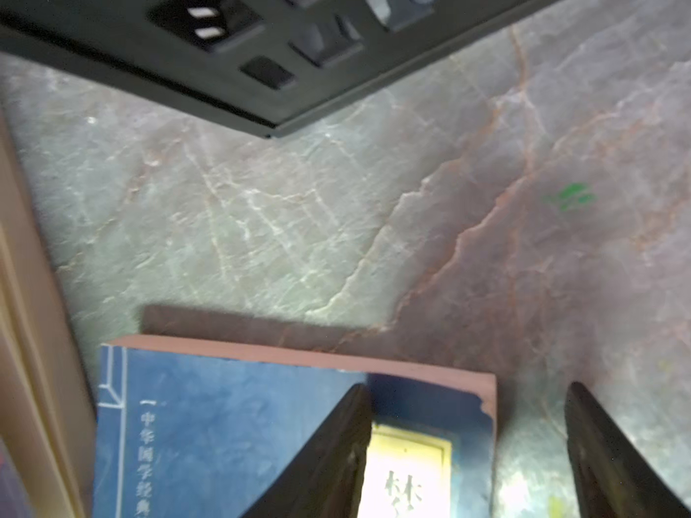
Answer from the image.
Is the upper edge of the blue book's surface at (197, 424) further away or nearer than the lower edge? Nearer
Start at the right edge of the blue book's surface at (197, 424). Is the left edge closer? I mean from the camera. Nope
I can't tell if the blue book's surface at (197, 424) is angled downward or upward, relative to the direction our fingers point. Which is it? Upward
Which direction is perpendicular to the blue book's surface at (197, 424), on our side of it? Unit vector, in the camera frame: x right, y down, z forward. x=-0.41, y=0.11, z=-0.91
